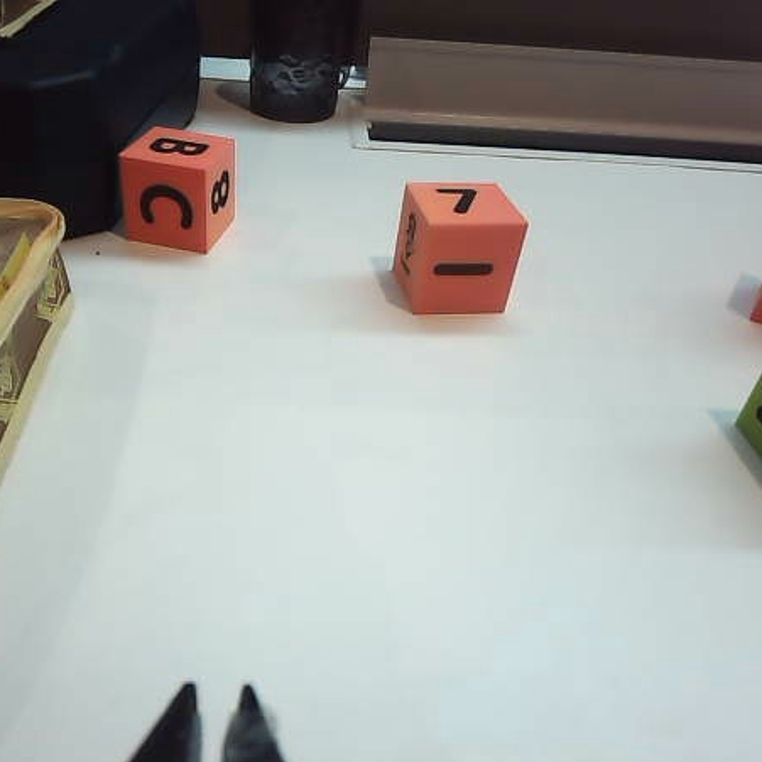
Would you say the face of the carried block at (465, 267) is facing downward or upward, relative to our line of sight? Down.
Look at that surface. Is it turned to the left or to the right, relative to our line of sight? Right.
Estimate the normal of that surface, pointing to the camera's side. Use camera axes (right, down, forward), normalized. (0.22, 0.60, -0.77)
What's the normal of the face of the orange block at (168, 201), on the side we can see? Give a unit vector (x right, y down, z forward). (-0.18, 0.55, -0.82)
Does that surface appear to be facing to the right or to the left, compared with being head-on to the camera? Left.
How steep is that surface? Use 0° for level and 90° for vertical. 90°.
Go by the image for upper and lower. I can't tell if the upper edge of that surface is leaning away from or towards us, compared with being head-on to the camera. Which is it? Towards.
